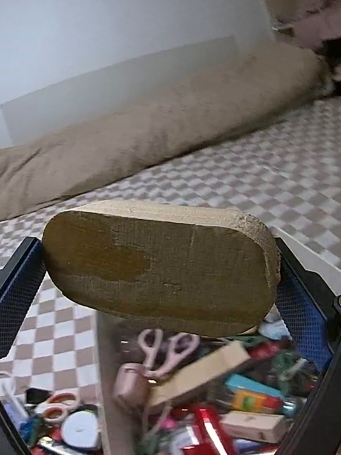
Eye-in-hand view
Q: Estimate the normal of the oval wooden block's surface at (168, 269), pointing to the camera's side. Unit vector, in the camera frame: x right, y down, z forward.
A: x=-0.26, y=0.38, z=-0.89
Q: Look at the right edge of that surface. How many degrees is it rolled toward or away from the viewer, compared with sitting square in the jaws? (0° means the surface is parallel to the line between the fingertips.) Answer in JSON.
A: {"direction": "toward", "degrees": 18}
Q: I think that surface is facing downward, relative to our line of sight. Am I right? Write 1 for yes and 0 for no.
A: 1
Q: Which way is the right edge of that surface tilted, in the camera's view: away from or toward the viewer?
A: Toward
